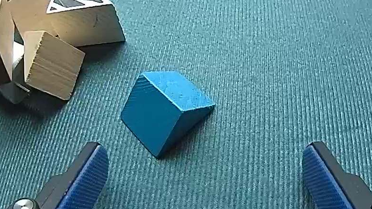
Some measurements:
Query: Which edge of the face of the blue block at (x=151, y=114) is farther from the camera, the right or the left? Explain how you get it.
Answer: Normal (right, down, forward): (-0.58, 0.08, -0.81)
Result: The left edge.
